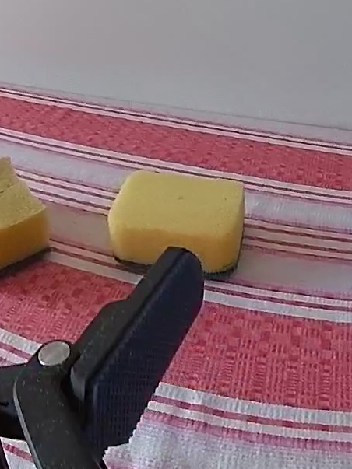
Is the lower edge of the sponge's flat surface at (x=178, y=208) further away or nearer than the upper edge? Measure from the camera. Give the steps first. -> Normal (right, down, forward): x=-0.05, y=-0.73, z=-0.68
Result: nearer
